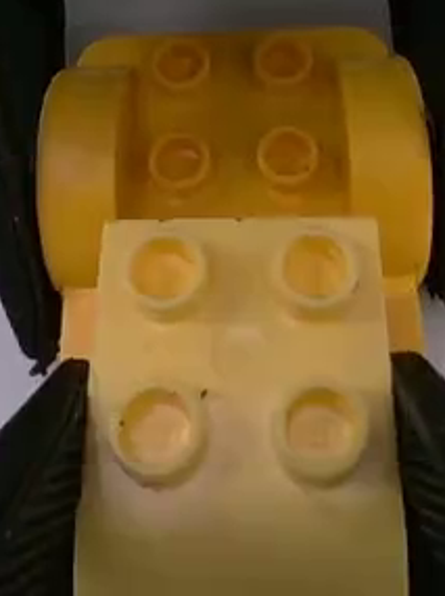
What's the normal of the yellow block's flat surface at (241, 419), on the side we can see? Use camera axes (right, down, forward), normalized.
[-0.05, -0.33, -0.94]
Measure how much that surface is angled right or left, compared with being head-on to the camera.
2° left
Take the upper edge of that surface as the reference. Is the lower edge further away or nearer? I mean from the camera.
nearer
